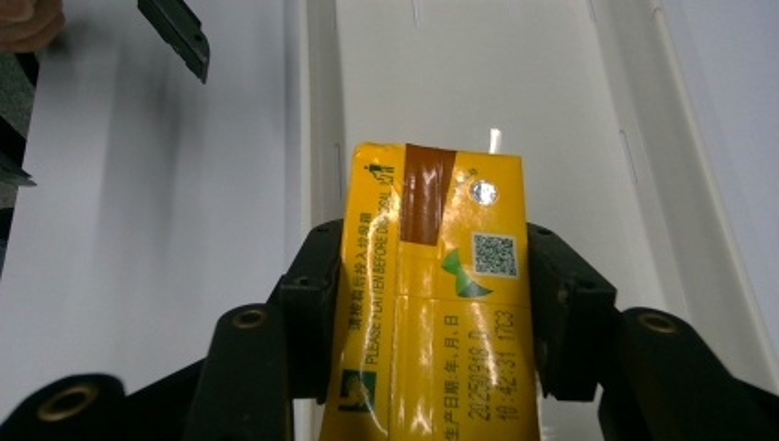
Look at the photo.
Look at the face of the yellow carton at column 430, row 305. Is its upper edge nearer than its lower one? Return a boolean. False
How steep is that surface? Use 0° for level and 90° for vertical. 6 degrees
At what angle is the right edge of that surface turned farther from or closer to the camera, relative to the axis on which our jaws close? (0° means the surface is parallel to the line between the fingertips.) 0 degrees
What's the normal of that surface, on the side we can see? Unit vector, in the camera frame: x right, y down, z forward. x=0.00, y=-0.37, z=-0.93
